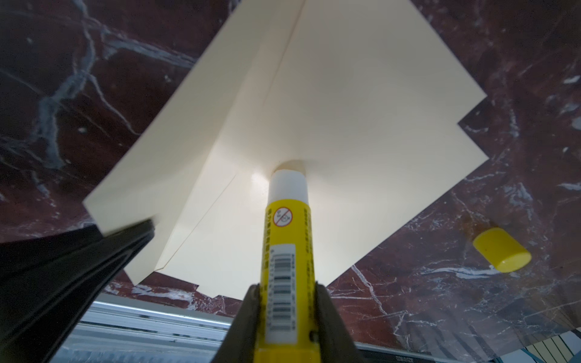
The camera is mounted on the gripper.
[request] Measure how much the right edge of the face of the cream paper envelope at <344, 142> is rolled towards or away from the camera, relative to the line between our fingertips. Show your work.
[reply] Normal (right, down, forward): [0.10, 0.58, -0.81]
Line between the fingertips: [1.00, 0.01, 0.02]
Result: 5° away
